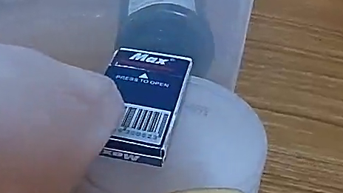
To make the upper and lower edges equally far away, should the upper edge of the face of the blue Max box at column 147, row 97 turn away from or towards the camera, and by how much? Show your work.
Normal (right, down, forward): (0.08, -0.78, -0.62)
Result: turn it 51° towards the camera
